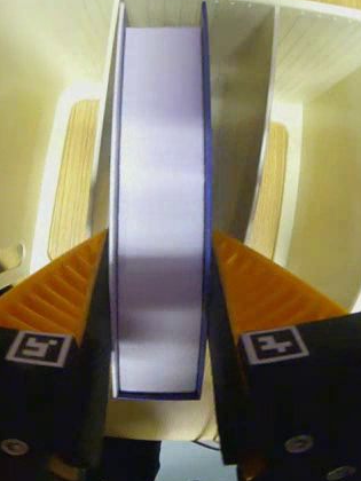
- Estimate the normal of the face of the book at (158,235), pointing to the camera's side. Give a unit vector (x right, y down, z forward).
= x=0.05, y=0.16, z=-0.99
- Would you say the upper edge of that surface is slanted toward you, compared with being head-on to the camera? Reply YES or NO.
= YES
